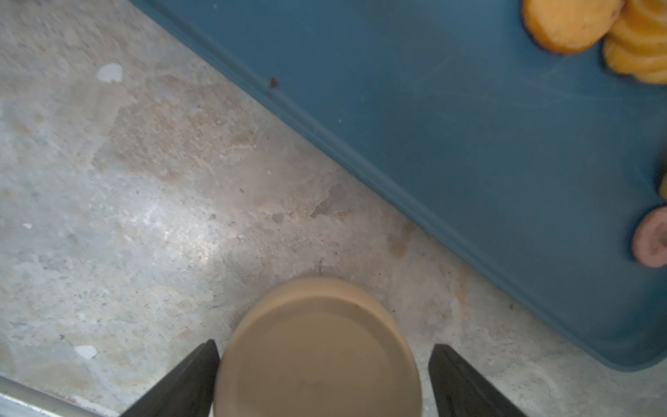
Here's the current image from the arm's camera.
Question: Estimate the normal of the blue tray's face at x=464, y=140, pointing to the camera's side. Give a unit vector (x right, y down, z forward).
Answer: x=0.15, y=0.12, z=-0.98

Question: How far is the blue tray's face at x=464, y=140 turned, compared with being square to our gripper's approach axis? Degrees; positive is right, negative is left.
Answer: 7

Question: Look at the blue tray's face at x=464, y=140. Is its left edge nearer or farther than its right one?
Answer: nearer

